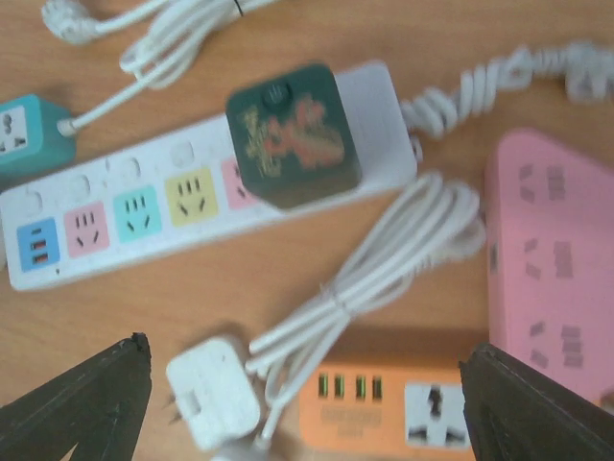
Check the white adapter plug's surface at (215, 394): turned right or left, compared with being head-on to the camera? left
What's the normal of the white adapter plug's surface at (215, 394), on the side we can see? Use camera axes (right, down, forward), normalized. (-0.23, -0.08, -0.97)
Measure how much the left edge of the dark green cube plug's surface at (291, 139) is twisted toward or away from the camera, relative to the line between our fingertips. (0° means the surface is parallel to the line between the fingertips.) 12 deg away
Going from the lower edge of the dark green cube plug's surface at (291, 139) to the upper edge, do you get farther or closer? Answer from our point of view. farther
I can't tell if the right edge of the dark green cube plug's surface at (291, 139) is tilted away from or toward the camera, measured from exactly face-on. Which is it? toward
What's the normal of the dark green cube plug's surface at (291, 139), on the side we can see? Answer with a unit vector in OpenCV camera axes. (-0.21, -0.09, -0.97)
